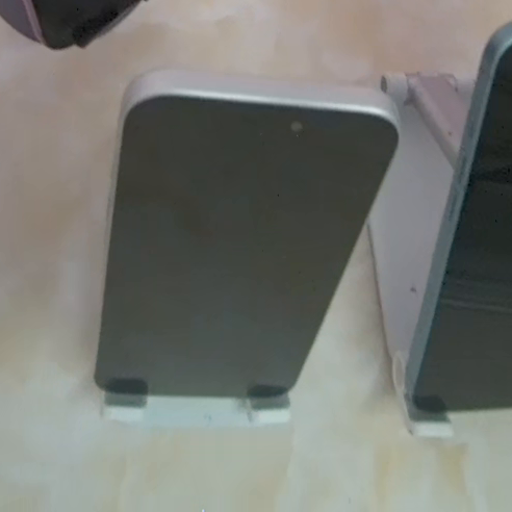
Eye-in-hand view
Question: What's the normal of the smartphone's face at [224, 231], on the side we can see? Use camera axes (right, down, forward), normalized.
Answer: x=0.05, y=0.87, z=-0.49

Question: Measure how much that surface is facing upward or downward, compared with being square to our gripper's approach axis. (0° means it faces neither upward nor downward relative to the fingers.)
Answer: down by 8°

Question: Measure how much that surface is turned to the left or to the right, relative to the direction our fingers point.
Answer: right by 2°

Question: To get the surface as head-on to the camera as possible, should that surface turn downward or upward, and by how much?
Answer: turn it up by 59°

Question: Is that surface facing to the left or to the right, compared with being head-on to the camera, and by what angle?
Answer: right by 2°

